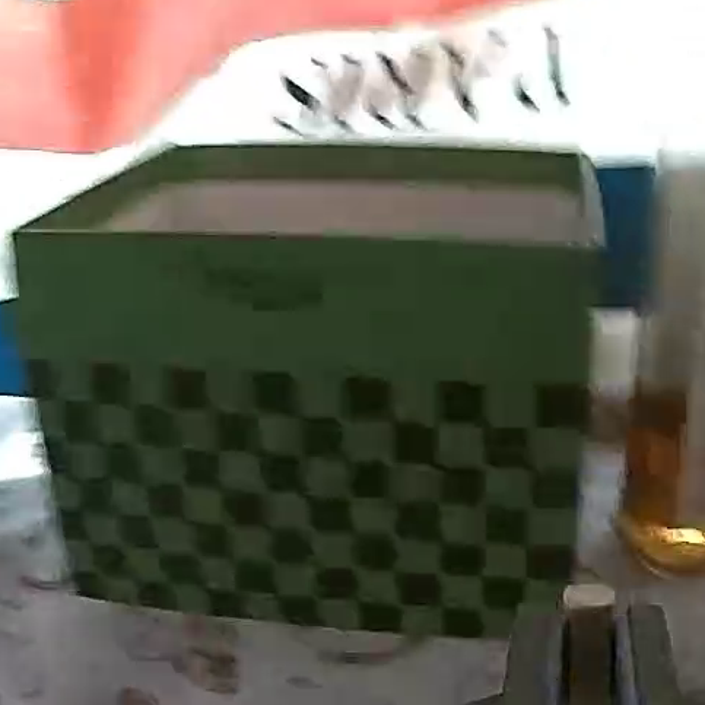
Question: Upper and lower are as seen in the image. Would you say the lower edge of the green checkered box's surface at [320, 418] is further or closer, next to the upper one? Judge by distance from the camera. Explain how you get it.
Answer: Normal (right, down, forward): [-0.21, 0.40, -0.89]
Result: Further

